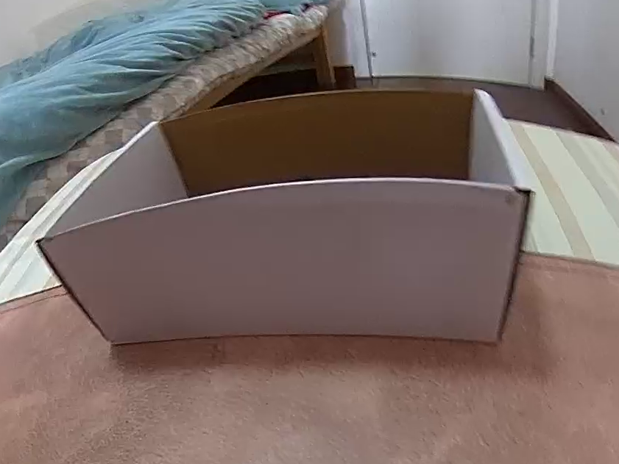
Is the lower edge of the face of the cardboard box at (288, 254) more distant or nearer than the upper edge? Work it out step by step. Normal (right, down, forward): x=-0.16, y=0.54, z=-0.82
Result: more distant
